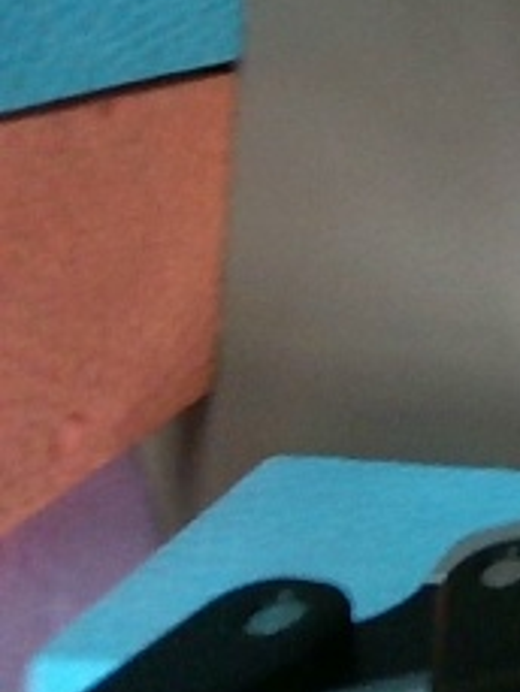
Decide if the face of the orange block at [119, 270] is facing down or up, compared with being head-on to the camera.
Down
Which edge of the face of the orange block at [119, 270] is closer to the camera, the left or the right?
The left edge
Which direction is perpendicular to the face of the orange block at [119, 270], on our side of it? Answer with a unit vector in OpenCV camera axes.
x=0.88, y=0.13, z=-0.45
